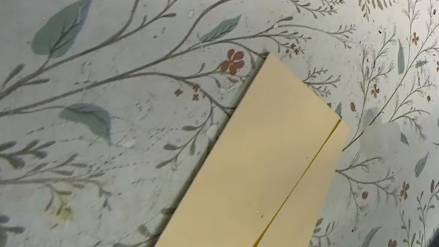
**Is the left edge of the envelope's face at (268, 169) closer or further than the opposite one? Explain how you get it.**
Normal (right, down, forward): (0.67, -0.04, -0.74)
Result: closer

